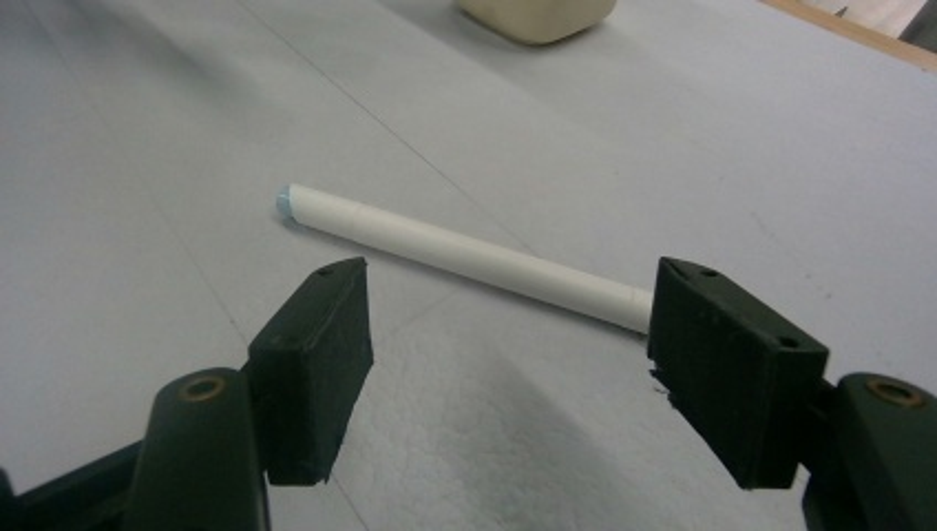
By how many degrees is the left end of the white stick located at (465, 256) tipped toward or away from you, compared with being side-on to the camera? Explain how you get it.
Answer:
Ends: left (277, 199); right (652, 312)
Axis, right to left (right, down, forward): (-0.95, -0.29, 0.12)
Result: 9 degrees away
